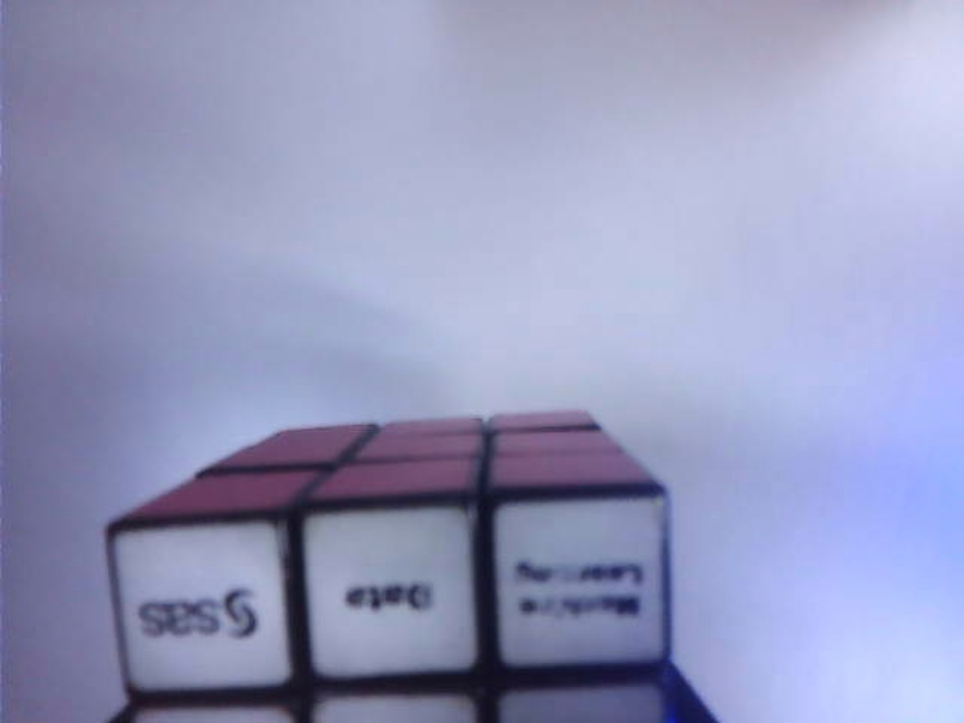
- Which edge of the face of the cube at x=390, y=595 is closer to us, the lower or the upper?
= upper
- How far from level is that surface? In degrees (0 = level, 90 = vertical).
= 12 deg
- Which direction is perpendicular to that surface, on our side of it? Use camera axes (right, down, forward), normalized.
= (-0.02, 0.11, -0.99)
